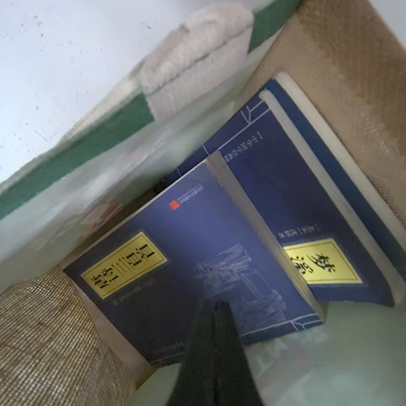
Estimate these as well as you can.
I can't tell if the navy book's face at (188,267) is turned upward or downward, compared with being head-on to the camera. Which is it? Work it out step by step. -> Normal (right, down, forward): x=-0.34, y=0.50, z=-0.80
Result: down
